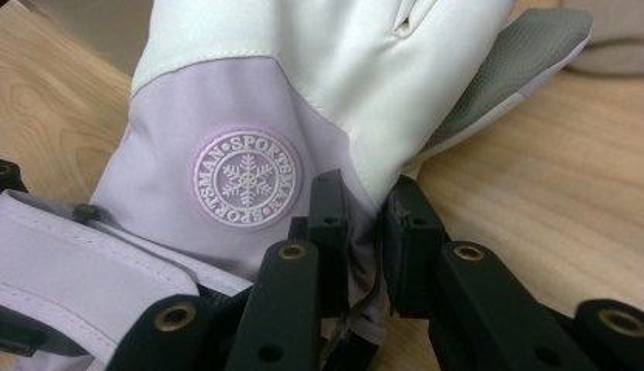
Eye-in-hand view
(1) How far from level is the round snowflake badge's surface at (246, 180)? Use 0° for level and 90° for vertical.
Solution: 38 degrees
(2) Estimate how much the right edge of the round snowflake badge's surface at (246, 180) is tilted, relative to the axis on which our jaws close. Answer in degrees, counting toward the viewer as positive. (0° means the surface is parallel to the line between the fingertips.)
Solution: 0
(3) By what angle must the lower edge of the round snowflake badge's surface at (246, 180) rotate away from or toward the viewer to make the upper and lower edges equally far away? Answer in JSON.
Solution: {"turn": "toward", "degrees": 8}
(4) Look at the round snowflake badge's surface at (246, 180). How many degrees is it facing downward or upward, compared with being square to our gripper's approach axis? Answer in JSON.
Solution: {"direction": "up", "degrees": 9}
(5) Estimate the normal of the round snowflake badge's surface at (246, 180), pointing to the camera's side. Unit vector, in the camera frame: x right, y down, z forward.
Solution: (-0.01, 0.15, -0.99)
